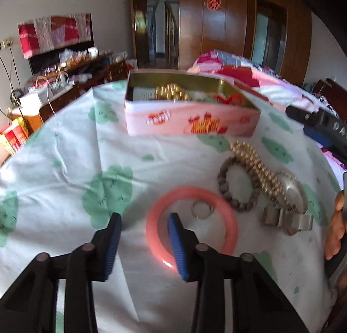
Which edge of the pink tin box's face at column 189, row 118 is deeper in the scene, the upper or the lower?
lower
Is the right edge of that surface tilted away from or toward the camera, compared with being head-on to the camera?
away
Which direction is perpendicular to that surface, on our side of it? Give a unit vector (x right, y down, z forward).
[0.16, 0.71, -0.68]
